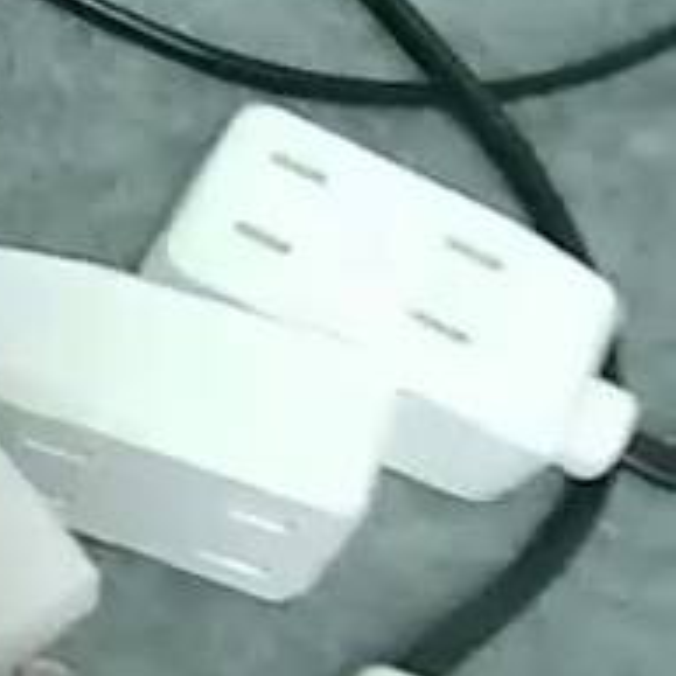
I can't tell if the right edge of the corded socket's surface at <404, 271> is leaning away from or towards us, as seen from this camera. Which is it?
away from us
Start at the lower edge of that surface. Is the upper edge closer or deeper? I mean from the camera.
deeper
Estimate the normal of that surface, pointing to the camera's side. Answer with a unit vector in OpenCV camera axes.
[0.40, -0.42, -0.81]
